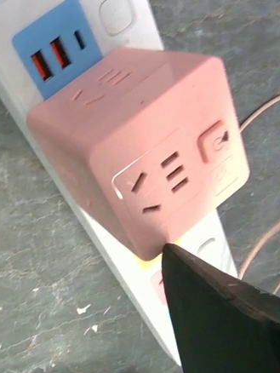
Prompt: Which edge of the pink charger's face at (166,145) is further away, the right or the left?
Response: Right

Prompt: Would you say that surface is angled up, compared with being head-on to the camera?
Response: No

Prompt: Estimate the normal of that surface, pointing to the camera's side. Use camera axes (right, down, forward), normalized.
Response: x=0.56, y=0.37, z=-0.74

